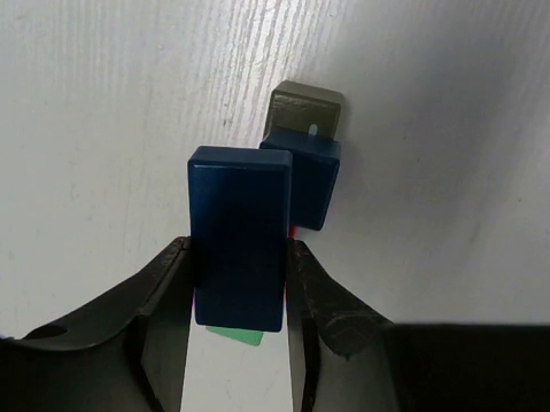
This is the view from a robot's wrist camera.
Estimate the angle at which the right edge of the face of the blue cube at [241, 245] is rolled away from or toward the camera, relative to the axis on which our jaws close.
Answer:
toward by 5 deg
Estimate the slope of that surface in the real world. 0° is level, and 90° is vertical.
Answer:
6 deg
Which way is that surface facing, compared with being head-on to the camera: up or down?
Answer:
down
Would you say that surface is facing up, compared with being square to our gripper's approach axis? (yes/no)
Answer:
yes
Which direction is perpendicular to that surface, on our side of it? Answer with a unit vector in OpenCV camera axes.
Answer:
x=-0.07, y=0.43, z=-0.90
